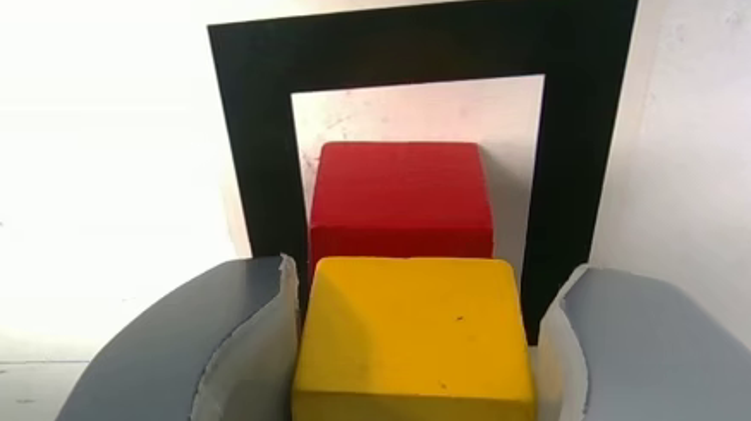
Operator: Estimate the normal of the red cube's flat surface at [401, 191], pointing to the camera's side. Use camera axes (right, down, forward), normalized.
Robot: [0.02, -0.85, -0.53]
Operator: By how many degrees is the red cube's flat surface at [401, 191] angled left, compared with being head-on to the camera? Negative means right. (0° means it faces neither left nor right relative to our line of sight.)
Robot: -4
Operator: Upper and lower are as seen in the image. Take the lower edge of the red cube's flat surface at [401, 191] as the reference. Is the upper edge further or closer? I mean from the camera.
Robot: Further.
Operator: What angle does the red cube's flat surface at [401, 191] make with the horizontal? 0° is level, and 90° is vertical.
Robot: 90 degrees.
